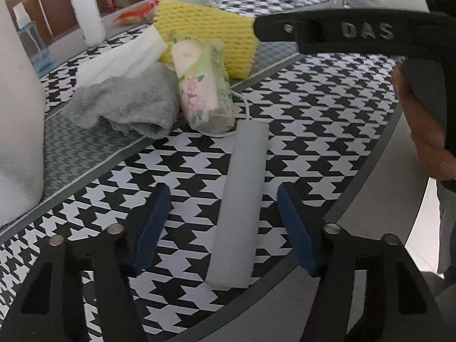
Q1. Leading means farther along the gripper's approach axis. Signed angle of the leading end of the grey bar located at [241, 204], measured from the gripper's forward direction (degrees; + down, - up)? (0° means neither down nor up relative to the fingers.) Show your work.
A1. Ends: upper [253, 119]; lower [225, 288]
Axis, lower to upper (right, down, forward): [0.17, -0.87, 0.46]
Fingers: [-0.03, -0.44, 0.90]
Result: -36

